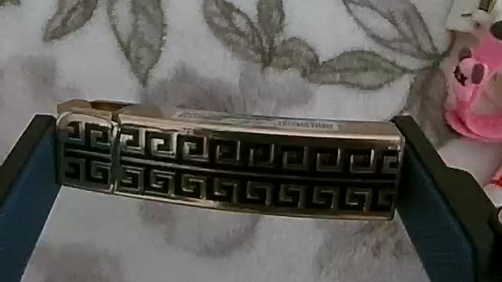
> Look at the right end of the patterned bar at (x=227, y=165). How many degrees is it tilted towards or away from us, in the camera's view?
4° towards us.
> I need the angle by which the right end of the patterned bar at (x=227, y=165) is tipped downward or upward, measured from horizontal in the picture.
6° downward.
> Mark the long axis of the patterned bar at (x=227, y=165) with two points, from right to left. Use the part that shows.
(x=404, y=175) and (x=51, y=140)
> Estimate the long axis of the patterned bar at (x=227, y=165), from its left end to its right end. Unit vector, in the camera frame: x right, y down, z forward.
x=1.00, y=0.09, z=-0.01
